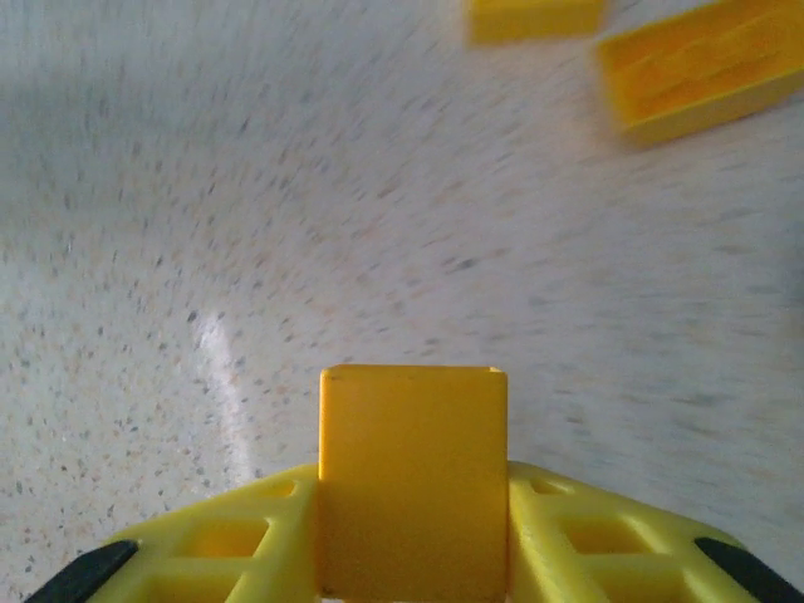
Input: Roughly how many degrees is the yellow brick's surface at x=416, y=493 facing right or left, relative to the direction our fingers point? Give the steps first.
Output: Normal (right, down, forward): (-0.06, -0.13, -0.99)
Fingers: (0.01, -0.43, 0.90)
Result: 3° left
